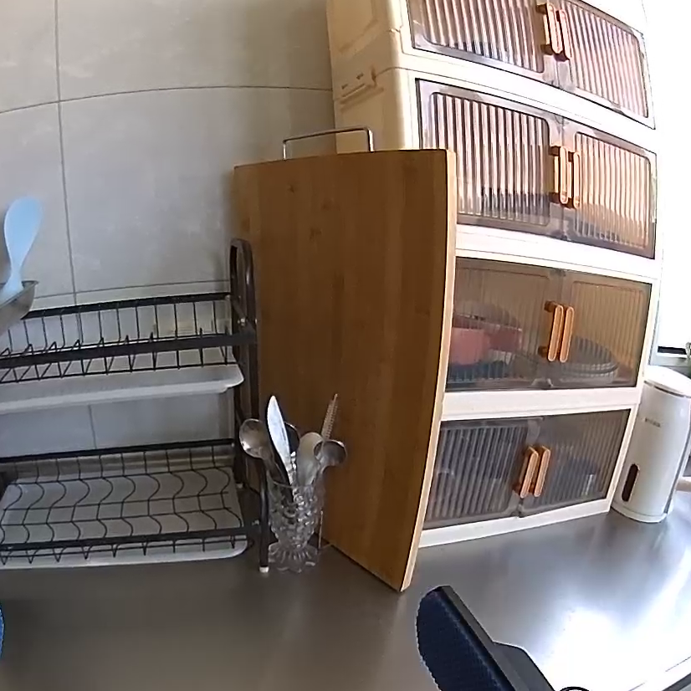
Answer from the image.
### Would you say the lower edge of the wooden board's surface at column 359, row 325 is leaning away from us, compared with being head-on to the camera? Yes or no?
yes

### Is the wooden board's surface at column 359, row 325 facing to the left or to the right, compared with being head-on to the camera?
left

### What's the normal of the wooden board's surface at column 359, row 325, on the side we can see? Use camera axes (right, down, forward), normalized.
x=-0.69, y=0.15, z=-0.71

